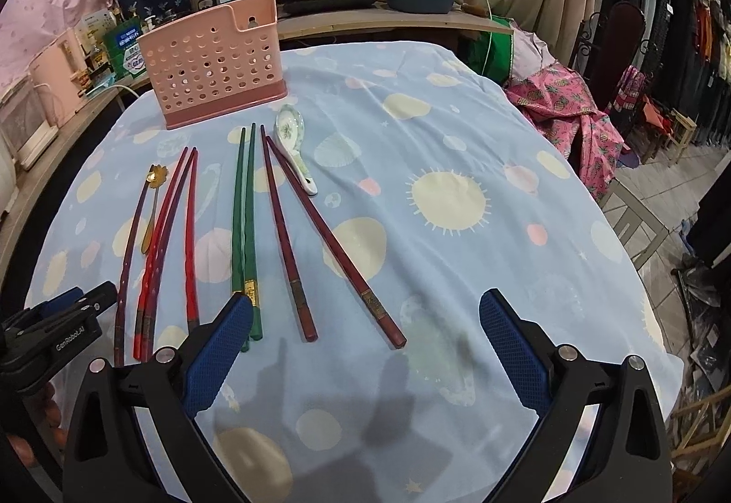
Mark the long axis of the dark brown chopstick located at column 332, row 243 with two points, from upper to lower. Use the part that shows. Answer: column 267, row 136 and column 402, row 347
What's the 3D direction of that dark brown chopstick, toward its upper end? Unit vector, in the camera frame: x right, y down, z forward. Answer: (-0.51, -0.71, 0.48)
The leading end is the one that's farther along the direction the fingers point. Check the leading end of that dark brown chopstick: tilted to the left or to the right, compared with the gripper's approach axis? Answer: Left
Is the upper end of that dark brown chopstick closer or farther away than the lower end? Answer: Farther away
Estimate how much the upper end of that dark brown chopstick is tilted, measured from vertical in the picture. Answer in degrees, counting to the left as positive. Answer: 33
